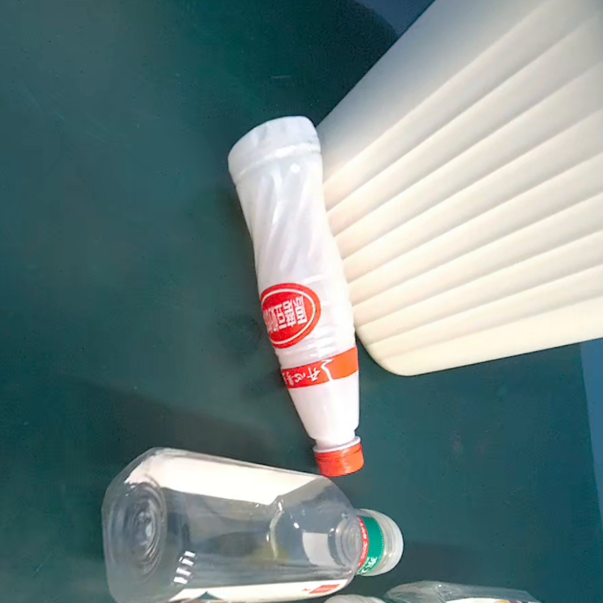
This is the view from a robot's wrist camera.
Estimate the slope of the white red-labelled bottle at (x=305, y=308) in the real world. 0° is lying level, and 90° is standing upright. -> 8 degrees
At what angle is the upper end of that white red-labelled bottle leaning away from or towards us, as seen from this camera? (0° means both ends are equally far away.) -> towards us by 4 degrees
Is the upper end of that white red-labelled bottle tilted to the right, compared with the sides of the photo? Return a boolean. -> false
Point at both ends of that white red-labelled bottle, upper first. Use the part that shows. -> (x=263, y=123) and (x=343, y=475)
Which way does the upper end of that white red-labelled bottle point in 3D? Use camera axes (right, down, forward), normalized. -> (-0.26, -0.96, -0.04)
